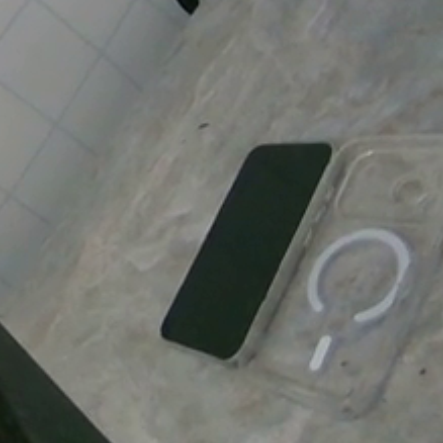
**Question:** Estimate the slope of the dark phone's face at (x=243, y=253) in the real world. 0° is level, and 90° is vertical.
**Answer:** 1°.

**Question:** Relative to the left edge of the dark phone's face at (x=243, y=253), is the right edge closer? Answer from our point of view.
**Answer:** Yes.

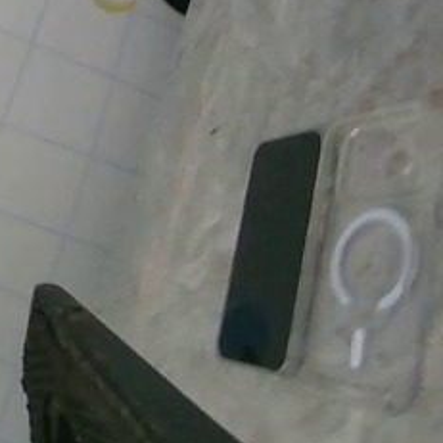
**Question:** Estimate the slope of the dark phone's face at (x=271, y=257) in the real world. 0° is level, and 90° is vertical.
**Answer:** 1°.

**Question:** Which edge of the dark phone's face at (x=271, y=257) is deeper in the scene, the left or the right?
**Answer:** Left.

